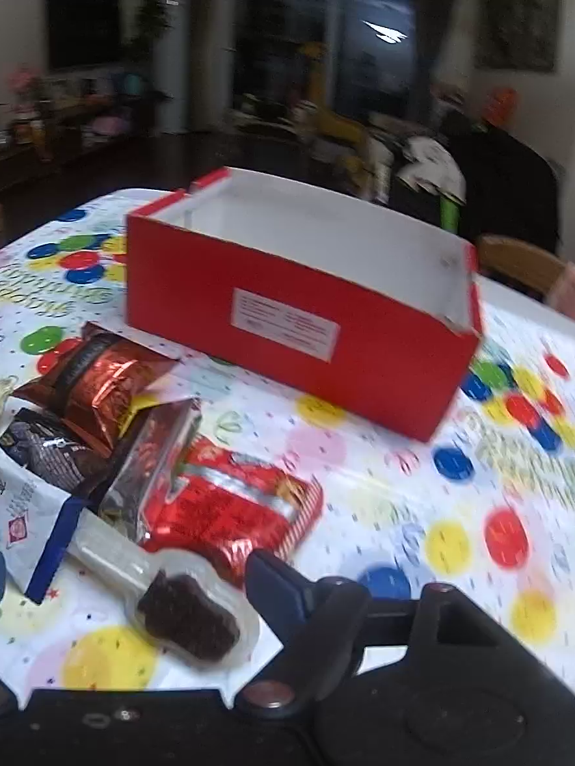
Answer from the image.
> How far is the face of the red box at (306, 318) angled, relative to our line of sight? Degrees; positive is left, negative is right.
20
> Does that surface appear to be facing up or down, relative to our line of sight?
down
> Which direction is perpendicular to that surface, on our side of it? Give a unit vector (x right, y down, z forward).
[-0.34, 0.58, -0.74]
